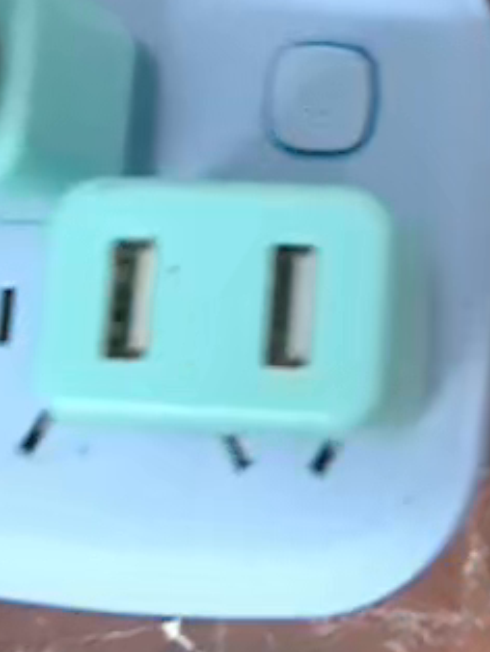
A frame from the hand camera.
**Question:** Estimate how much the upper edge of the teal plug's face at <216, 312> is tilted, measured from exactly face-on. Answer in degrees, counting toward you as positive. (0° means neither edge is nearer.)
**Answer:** -3

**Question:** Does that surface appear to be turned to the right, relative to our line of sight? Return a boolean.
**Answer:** false

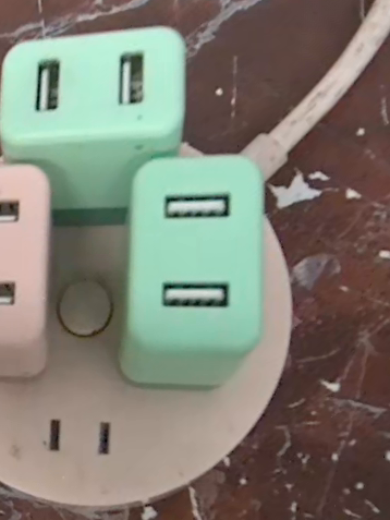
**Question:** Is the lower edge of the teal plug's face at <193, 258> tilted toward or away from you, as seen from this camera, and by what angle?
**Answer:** toward me by 18 deg

